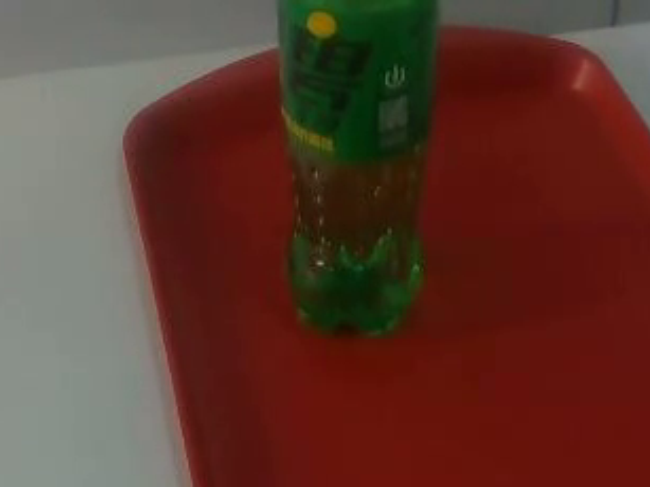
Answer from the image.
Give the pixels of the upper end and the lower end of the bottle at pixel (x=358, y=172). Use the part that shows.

(x=363, y=0) and (x=355, y=333)

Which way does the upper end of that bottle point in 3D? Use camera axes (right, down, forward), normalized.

x=-0.01, y=-0.72, z=-0.70

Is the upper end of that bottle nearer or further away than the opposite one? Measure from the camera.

nearer

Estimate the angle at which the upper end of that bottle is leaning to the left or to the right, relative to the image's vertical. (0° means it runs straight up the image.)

right by 1°

